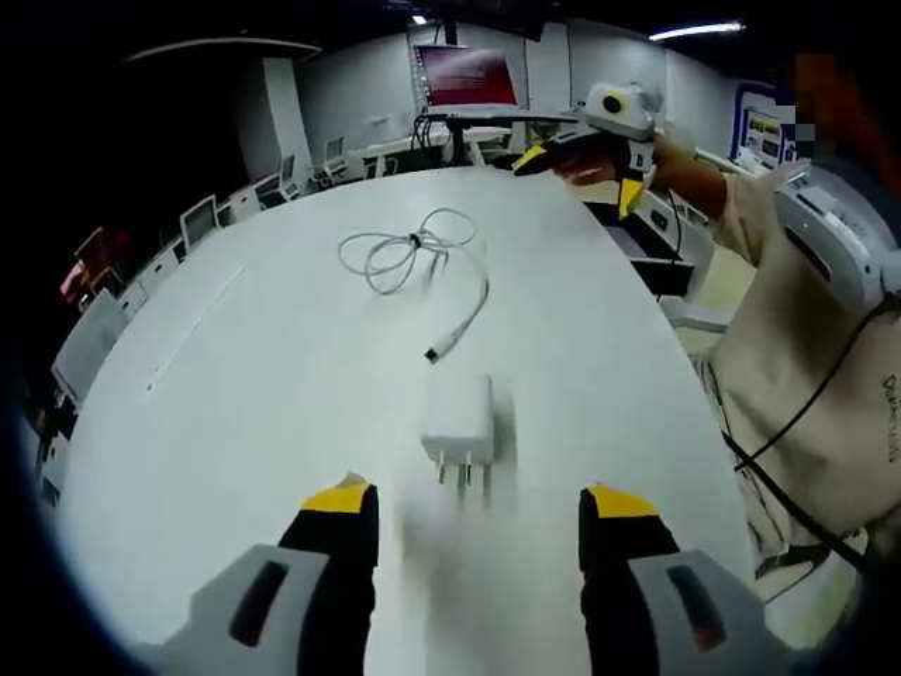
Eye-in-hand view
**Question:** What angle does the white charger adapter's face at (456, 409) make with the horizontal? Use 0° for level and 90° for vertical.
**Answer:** 1°

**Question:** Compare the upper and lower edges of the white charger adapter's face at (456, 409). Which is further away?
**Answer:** upper

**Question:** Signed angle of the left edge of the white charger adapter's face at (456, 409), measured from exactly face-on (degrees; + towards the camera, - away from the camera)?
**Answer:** -8

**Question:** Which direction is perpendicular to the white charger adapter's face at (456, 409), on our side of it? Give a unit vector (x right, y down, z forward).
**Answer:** [-0.13, -0.72, -0.69]

